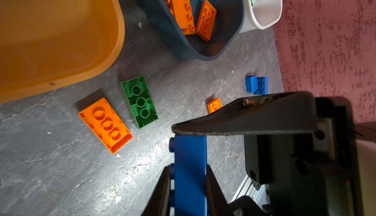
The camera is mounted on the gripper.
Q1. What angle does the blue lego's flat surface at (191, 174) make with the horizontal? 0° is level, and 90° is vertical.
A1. 44 deg

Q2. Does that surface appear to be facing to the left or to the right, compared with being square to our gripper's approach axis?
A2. left

